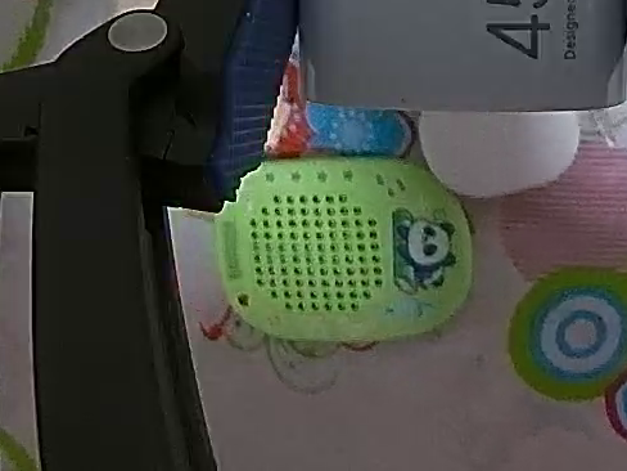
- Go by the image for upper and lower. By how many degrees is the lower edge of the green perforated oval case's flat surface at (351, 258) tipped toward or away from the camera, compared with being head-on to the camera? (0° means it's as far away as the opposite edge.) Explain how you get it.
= Normal (right, down, forward): x=-0.20, y=0.19, z=-0.96
Result: 13 degrees away
